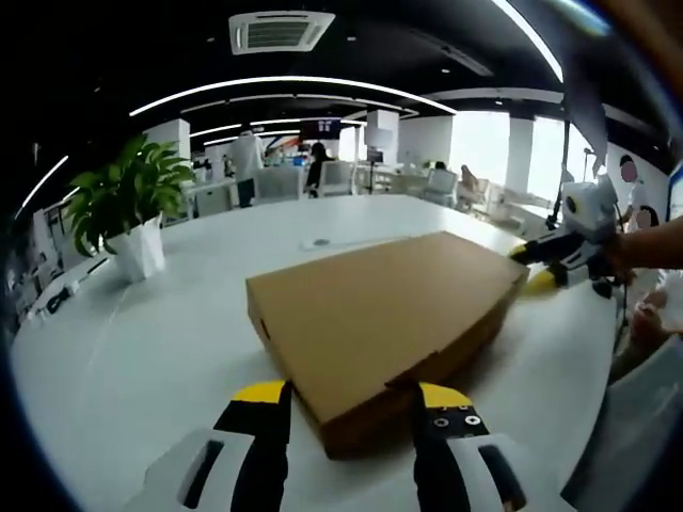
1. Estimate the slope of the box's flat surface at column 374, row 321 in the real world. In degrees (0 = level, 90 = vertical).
2°.
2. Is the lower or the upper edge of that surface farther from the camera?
Upper.
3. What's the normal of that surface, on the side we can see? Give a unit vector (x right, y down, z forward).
x=0.01, y=-0.90, z=-0.44
